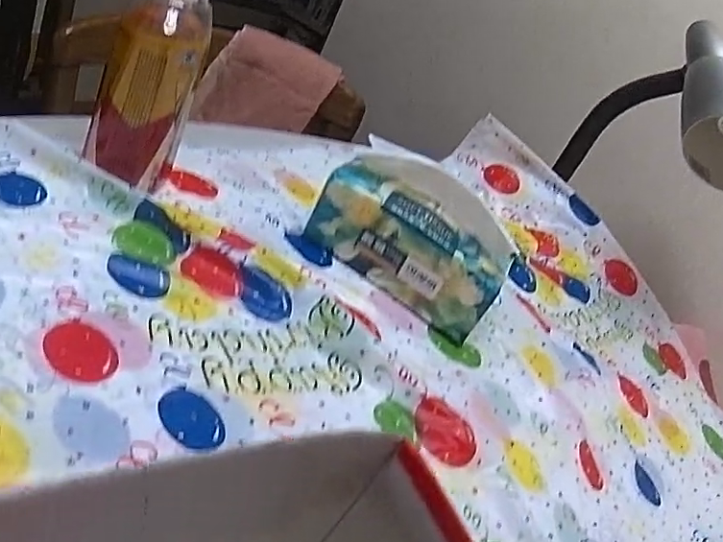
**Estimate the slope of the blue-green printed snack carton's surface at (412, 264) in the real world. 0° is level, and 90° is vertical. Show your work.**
Normal (right, down, forward): x=-0.30, y=0.33, z=-0.89
Up: x=0.47, y=-0.77, z=-0.44
Result: 90 degrees

